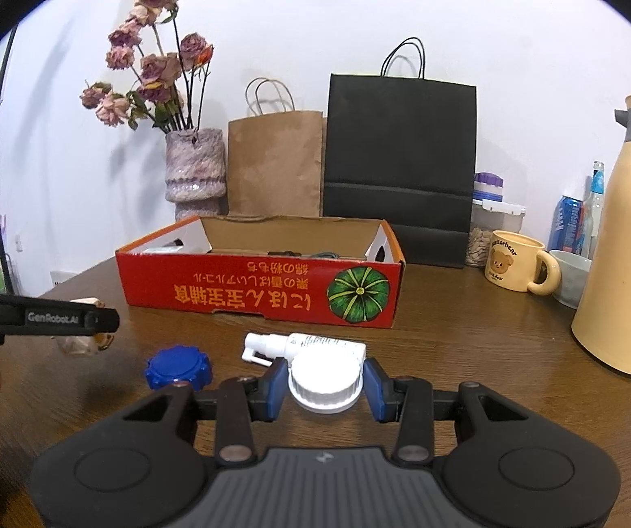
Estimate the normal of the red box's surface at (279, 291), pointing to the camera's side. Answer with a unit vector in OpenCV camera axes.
(-0.13, 0.37, -0.92)
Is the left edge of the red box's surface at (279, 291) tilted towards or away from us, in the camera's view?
Away.
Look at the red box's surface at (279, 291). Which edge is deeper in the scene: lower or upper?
Lower.
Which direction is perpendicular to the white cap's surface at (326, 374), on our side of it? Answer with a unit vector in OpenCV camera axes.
(-0.02, -0.87, -0.50)
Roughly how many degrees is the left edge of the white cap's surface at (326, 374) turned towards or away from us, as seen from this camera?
0 degrees.
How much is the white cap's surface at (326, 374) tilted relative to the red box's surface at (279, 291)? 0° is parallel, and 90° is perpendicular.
82 degrees.
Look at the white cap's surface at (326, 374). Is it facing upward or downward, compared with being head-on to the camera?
Up.
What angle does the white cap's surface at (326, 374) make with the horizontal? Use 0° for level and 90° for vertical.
11 degrees.
